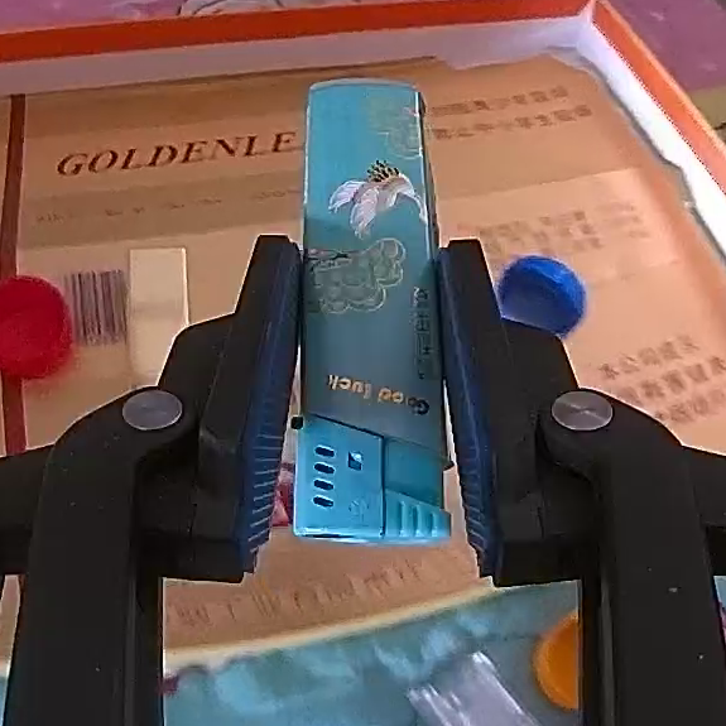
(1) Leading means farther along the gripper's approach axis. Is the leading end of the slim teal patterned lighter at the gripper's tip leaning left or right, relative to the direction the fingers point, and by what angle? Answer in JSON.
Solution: {"direction": "left", "degrees": 1}
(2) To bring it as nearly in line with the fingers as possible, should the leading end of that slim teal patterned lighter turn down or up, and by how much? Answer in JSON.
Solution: {"turn": "down", "degrees": 36}
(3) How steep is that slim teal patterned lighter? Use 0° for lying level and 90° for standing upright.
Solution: 13 deg
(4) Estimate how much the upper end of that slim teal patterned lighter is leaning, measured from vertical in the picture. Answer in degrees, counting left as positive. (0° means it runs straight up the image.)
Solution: 1
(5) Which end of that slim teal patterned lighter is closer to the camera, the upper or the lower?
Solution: The lower end
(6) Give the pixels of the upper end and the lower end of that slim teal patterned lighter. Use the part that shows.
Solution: 365,80 and 371,543
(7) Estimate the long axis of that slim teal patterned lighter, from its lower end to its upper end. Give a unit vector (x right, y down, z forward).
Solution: [-0.01, -0.96, 0.28]
